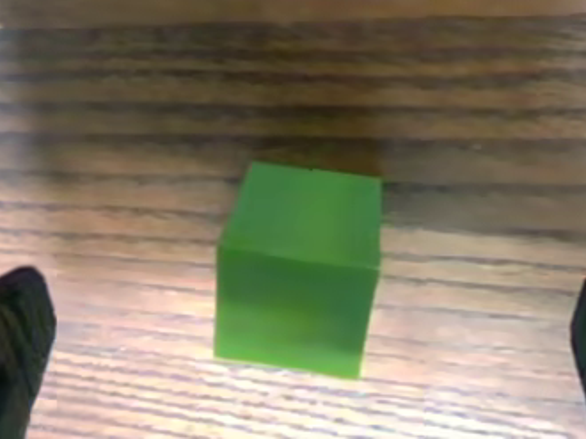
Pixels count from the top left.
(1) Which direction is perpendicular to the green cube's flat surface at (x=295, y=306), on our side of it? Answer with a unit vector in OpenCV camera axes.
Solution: [-0.13, 0.50, -0.86]
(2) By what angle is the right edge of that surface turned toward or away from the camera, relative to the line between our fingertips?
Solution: Toward by 5 degrees.
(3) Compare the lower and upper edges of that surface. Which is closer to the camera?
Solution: Upper.
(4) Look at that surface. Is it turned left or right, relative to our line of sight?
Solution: Left.
